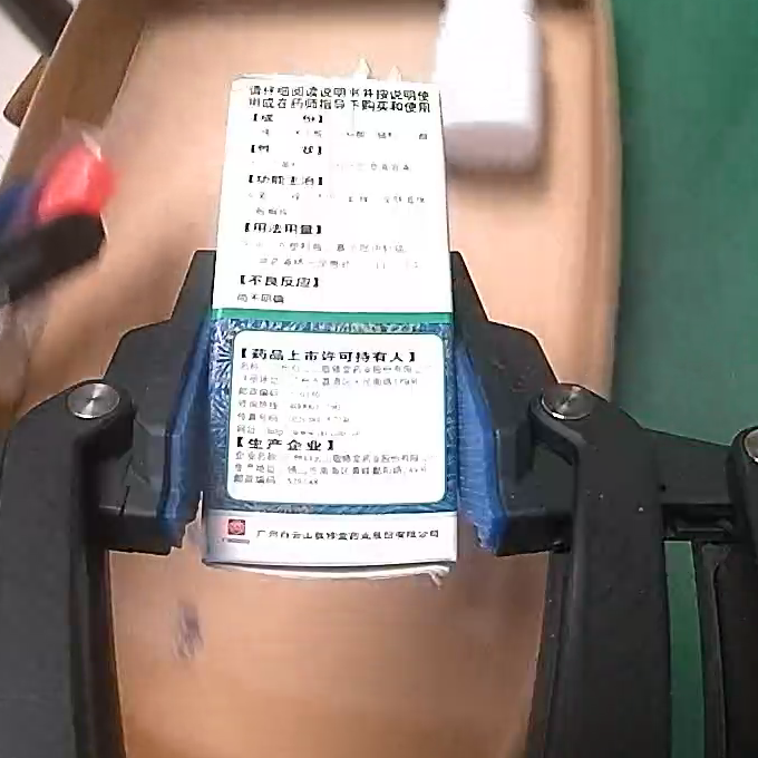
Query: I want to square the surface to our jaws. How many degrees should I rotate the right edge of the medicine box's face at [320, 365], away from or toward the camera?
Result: Turn it 1 degree toward the camera.
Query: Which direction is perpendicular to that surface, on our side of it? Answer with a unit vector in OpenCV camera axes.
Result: [0.11, -0.12, -0.99]
